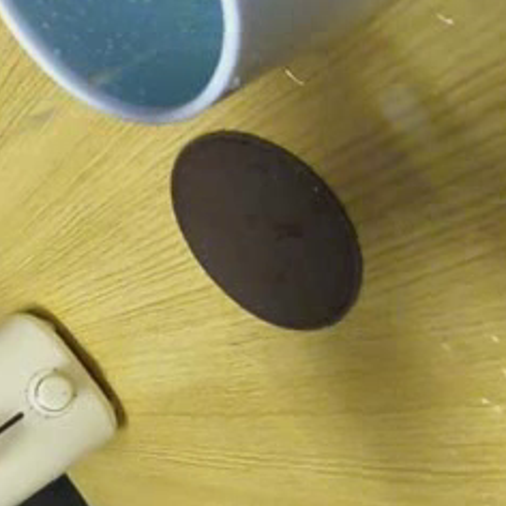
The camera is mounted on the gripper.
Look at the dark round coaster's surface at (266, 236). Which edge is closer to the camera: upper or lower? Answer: Upper.
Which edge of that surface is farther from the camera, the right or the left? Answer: Left.
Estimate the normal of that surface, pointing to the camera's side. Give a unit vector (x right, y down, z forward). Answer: [-0.60, 0.49, -0.63]
